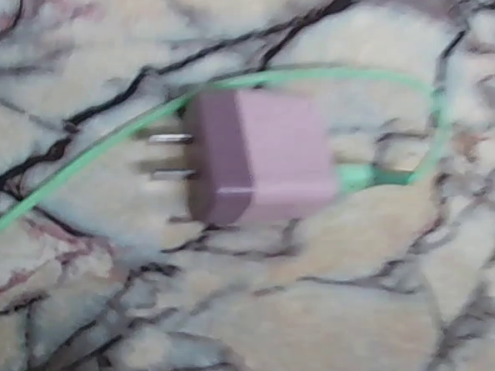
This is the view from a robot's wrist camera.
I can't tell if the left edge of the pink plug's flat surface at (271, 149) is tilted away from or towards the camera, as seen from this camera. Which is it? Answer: Towards
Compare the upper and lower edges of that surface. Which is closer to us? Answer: Lower
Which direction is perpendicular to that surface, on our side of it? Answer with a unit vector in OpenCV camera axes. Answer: (0.33, -0.38, -0.87)
